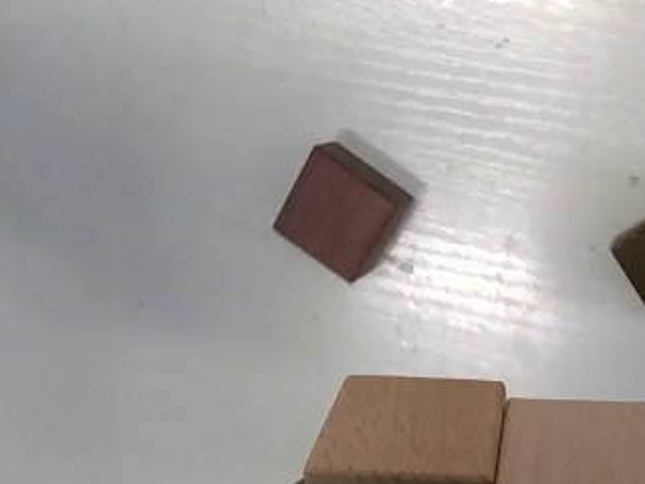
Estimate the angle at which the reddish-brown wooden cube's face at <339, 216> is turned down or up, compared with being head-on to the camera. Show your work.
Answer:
Normal (right, down, forward): [-0.40, 0.19, -0.90]
Result: 10° down.
